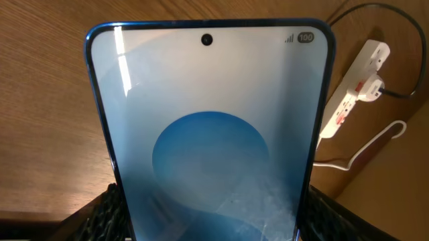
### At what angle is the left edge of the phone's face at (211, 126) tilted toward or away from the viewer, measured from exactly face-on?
2° away

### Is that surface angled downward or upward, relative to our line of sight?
down

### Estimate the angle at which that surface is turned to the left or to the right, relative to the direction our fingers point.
1° left

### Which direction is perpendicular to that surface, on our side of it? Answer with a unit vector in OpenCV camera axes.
[-0.02, 0.37, -0.93]

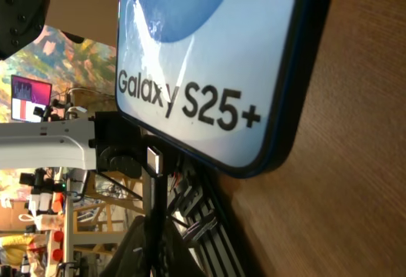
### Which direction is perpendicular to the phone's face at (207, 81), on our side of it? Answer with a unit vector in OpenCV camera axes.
[-0.72, 0.06, -0.69]

